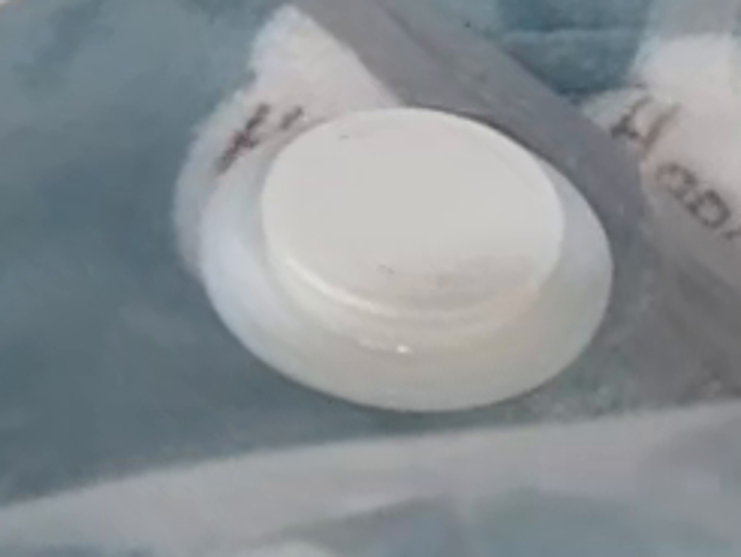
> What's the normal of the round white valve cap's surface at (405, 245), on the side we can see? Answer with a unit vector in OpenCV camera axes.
[-0.10, -0.63, -0.77]
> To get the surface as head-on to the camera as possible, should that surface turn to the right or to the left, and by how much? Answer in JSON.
{"turn": "right", "degrees": 7}
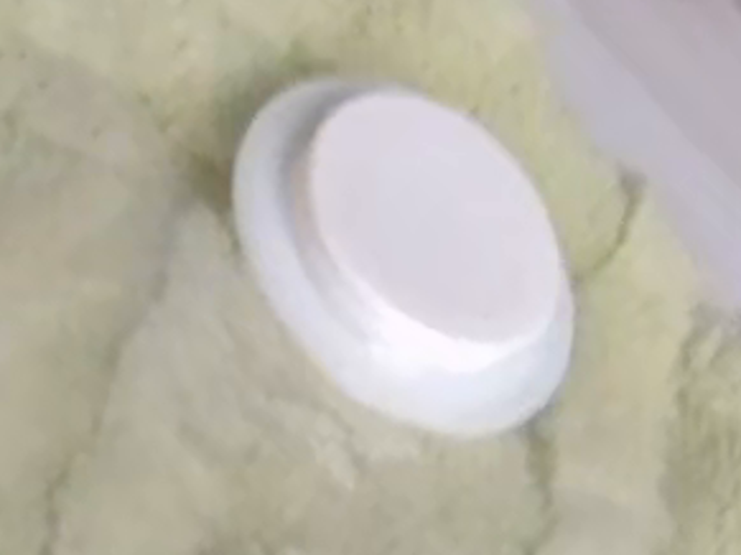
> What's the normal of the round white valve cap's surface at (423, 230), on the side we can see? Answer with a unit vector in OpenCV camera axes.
[0.49, -0.56, -0.67]
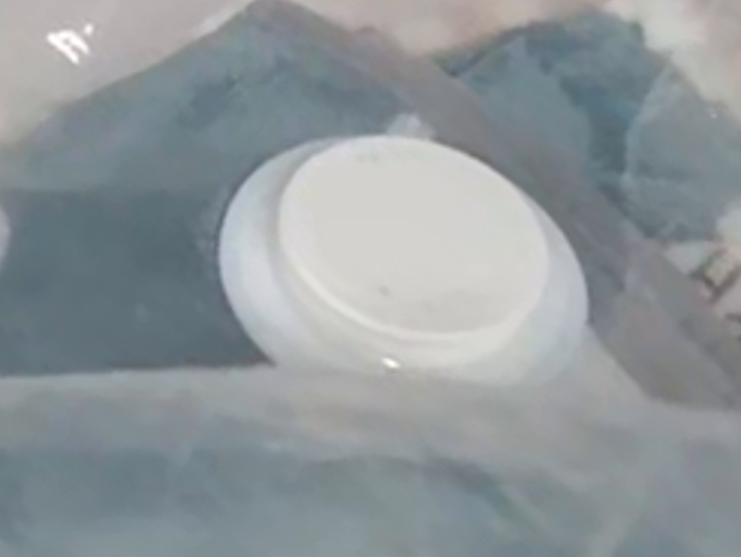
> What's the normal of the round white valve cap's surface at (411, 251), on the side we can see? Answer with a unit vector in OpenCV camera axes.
[0.05, -0.70, -0.72]
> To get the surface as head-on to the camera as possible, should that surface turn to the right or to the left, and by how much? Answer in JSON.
{"turn": "left", "degrees": 5}
